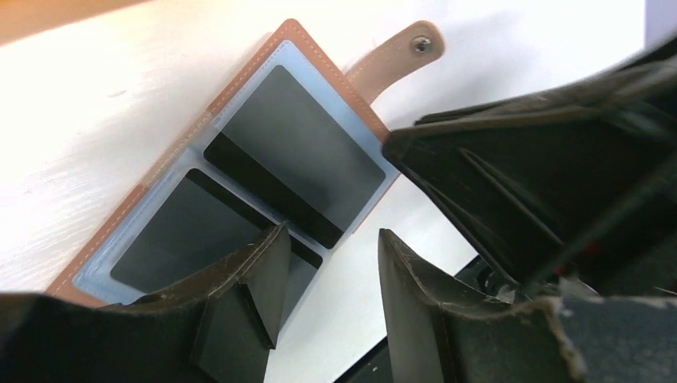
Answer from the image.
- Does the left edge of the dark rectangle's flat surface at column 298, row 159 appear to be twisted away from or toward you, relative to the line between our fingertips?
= Toward.
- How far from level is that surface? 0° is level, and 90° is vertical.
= 1 degree.
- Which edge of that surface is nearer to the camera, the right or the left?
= Left.
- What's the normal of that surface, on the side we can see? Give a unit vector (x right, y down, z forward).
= [0.54, 0.14, -0.83]
